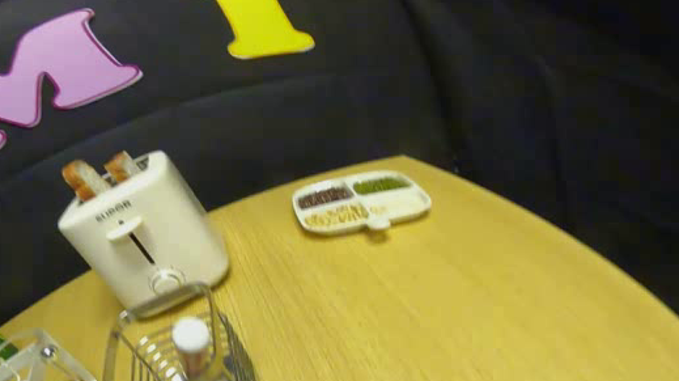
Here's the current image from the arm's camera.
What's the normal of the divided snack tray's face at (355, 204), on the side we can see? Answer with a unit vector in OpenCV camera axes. (-0.26, -0.88, -0.39)
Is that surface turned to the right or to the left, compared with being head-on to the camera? left
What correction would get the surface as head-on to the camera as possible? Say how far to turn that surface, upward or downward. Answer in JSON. {"turn": "down", "degrees": 63}
